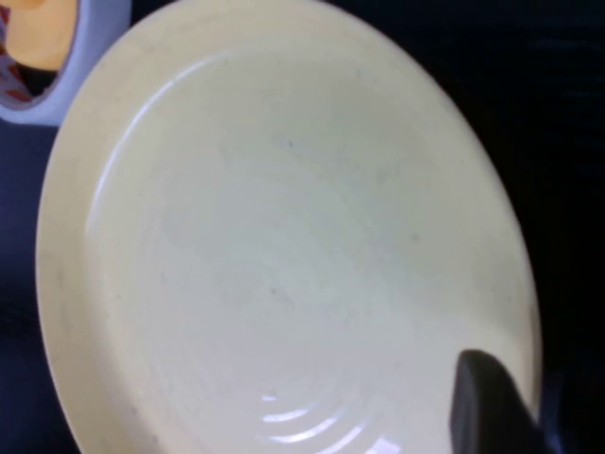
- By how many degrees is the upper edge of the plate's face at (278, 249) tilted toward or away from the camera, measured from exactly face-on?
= Toward by 7°.
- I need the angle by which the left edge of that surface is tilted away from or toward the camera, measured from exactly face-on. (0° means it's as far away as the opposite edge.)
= Away by 35°.
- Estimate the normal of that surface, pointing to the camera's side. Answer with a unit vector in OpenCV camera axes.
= x=-0.54, y=0.07, z=-0.84
